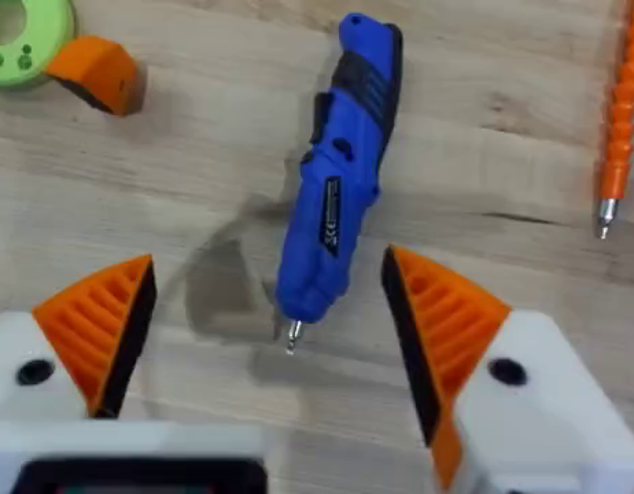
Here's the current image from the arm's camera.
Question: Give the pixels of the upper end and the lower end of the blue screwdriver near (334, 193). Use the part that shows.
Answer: (383, 18) and (289, 353)

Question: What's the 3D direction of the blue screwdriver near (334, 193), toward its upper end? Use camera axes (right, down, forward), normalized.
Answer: [0.27, -0.96, 0.03]

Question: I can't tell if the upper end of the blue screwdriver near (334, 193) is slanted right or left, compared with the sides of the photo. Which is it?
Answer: Right

